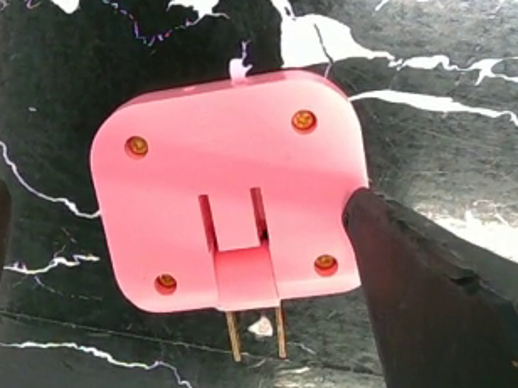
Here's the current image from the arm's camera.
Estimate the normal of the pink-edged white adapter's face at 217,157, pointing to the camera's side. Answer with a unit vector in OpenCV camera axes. (0.00, 0.34, -0.94)
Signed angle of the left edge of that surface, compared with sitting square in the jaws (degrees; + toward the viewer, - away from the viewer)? -6
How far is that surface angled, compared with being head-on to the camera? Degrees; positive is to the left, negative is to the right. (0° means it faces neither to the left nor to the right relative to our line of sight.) 4
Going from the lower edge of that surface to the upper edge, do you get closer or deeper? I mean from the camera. Closer
